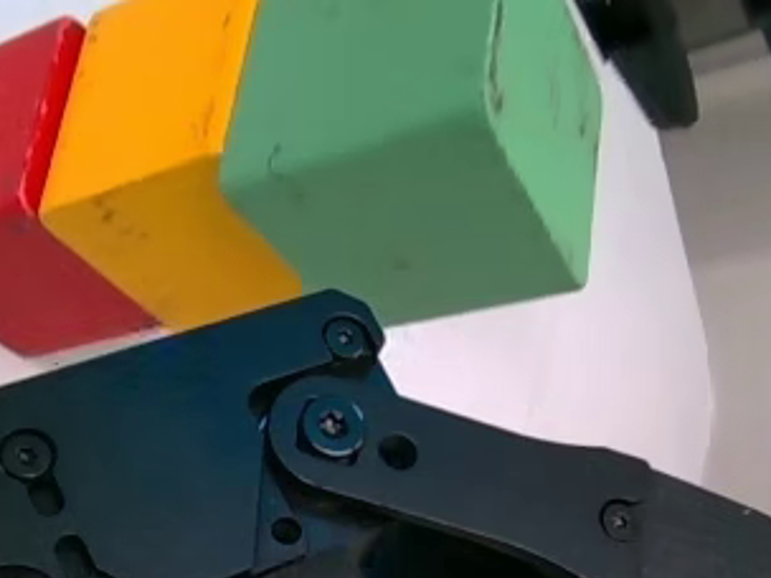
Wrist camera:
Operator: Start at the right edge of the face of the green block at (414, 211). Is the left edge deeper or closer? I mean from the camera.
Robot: deeper
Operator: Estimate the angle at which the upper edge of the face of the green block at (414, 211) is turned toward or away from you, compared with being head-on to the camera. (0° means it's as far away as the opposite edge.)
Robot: toward by 55°
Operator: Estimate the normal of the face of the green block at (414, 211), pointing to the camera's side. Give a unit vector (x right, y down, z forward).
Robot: x=-0.13, y=0.85, z=-0.51
